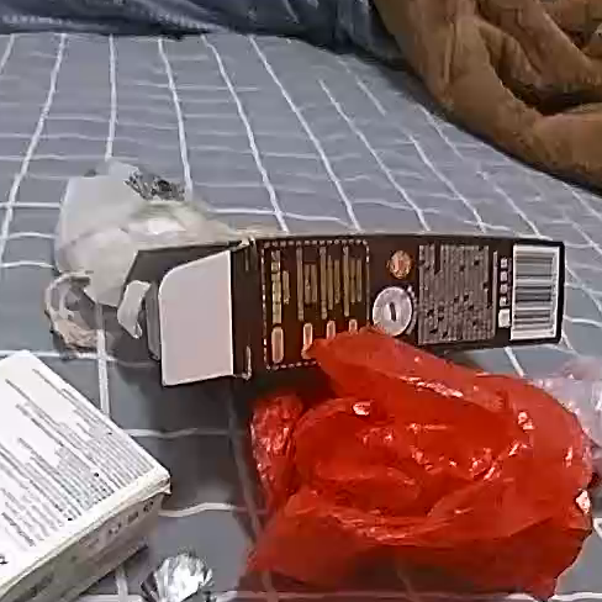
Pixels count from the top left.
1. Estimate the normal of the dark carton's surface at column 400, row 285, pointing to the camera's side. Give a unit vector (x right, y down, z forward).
[0.53, 0.10, -0.84]
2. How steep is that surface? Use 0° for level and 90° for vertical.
62 degrees
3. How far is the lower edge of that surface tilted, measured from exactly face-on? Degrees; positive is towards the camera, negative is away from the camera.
-7
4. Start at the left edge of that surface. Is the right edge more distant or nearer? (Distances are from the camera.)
More distant
